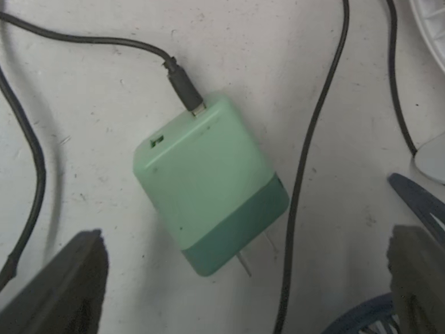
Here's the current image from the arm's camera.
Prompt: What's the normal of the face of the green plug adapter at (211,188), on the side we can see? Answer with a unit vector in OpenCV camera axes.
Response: (0.19, 0.28, -0.94)

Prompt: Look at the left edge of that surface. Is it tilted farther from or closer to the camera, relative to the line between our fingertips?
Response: closer

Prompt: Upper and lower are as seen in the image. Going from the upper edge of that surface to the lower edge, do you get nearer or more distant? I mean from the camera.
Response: more distant

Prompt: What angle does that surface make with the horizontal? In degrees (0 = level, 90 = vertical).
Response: 6 deg

